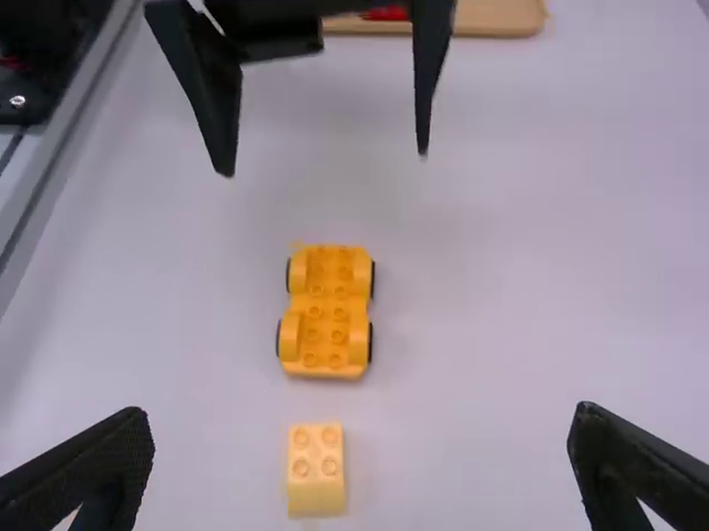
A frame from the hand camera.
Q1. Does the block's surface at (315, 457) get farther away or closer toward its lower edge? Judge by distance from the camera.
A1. closer

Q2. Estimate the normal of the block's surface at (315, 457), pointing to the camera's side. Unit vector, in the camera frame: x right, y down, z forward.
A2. x=0.04, y=-0.57, z=-0.82

